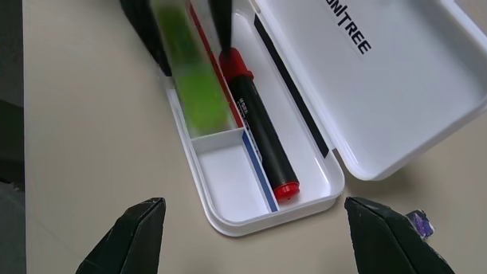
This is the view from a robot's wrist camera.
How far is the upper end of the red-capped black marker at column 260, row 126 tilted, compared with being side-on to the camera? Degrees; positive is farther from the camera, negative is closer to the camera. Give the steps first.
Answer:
Ends: upper column 225, row 50; lower column 292, row 198
Axis, lower to upper (right, down, forward): (-0.34, -0.79, 0.52)
Result: 34
